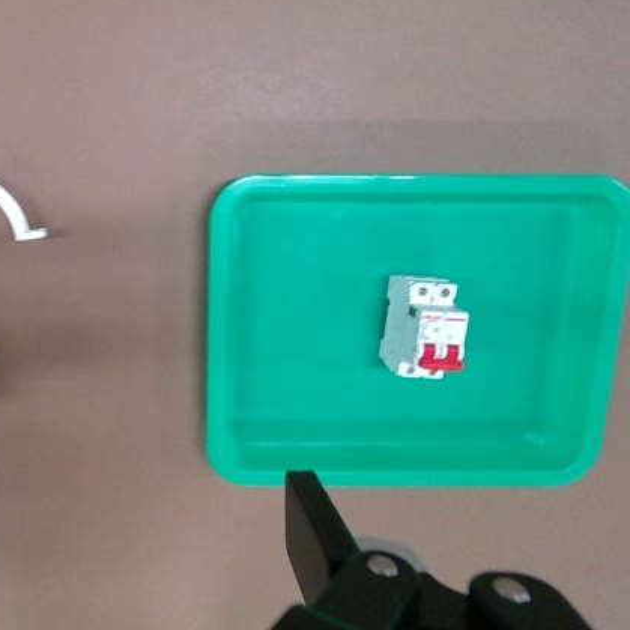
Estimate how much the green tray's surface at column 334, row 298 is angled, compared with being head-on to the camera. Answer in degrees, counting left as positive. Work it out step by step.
Normal (right, down, forward): (0.24, 0.27, -0.93)
Result: -16
